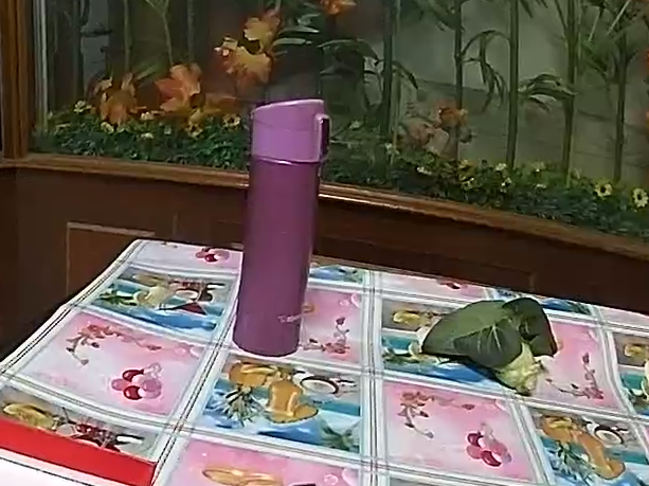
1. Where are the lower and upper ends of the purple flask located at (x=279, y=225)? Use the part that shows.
(x=264, y=356) and (x=287, y=94)
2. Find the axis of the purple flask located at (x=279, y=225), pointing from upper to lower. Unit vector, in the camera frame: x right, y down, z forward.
(-0.13, 0.95, 0.28)
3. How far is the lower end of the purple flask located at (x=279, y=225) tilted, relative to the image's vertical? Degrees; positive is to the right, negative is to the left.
-5
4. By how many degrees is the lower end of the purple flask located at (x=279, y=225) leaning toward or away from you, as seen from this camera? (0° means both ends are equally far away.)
16° away
